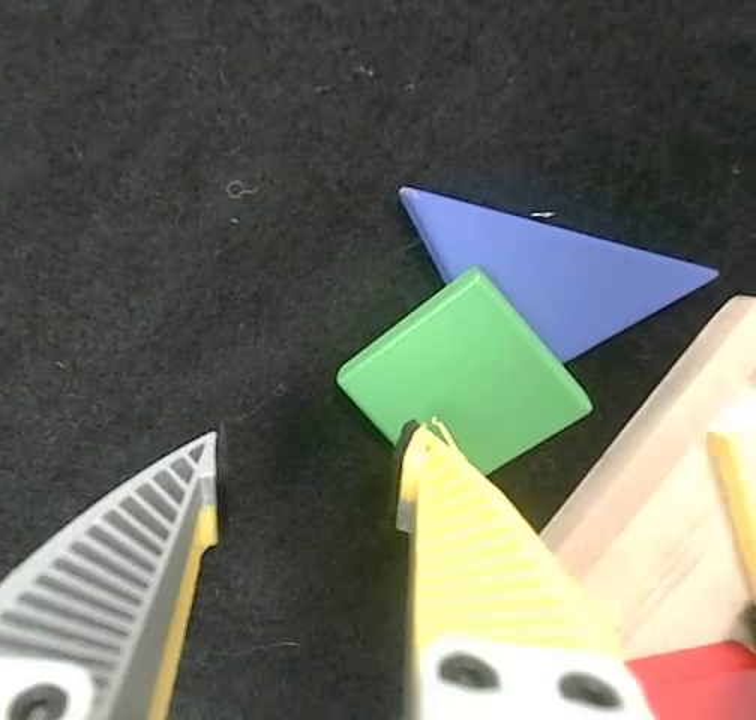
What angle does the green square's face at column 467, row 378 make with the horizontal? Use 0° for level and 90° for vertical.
9 degrees.

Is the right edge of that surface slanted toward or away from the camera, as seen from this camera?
Away.

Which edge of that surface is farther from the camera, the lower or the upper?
Lower.

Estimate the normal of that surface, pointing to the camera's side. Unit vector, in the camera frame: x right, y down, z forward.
(0.08, 0.28, -0.96)

